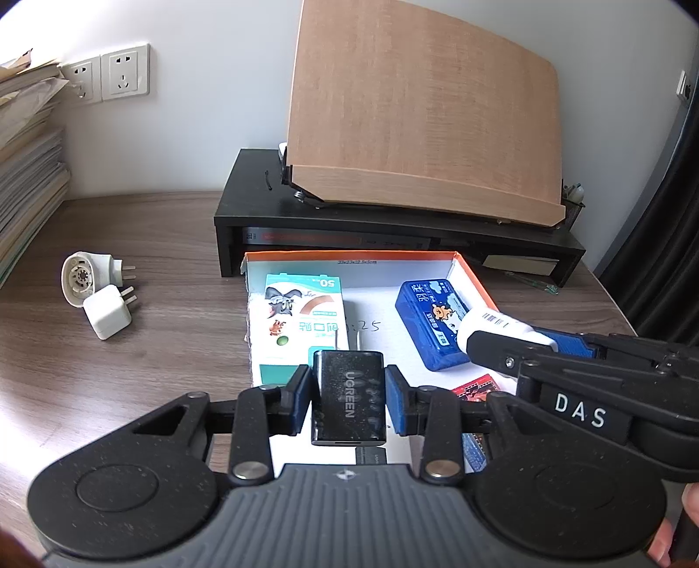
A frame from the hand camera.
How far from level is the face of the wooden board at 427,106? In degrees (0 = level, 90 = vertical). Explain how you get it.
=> Normal (right, down, forward): [0.23, 0.22, -0.95]
Up: [0.16, -0.73, -0.66]
Result: 60°
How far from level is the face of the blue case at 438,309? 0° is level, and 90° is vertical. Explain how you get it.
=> Normal (right, down, forward): [0.18, -0.71, -0.68]
Up: [0.16, -0.73, -0.66]
Result: 2°
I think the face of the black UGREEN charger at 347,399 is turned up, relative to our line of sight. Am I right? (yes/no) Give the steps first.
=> Normal (right, down, forward): [0.05, -0.58, -0.81]
Result: yes
